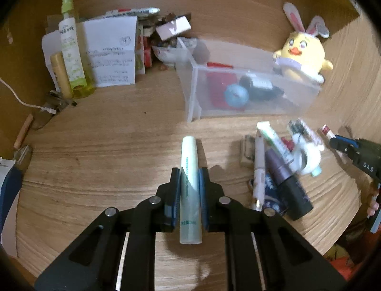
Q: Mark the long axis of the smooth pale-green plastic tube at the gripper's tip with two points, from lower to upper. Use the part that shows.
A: column 192, row 244 and column 187, row 135
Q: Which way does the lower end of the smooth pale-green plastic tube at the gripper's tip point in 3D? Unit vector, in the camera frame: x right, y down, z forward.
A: [0.04, 0.70, -0.71]
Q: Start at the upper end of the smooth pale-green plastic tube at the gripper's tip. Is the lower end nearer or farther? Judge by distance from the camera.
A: Nearer
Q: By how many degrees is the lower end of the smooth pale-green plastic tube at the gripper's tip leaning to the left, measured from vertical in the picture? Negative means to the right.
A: -3
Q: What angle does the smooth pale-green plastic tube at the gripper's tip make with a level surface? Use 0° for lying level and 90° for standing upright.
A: 8 degrees
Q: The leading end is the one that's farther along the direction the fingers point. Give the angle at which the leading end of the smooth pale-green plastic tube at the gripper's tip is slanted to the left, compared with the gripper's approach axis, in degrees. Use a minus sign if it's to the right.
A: 2
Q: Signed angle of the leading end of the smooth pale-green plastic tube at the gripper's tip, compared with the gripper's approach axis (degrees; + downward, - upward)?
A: -25
